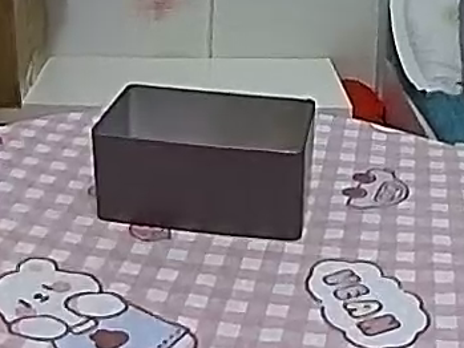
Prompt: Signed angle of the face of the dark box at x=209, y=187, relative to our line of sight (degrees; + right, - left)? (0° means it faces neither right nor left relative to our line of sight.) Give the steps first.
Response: Normal (right, down, forward): (-0.17, 0.45, -0.88)
Result: -12

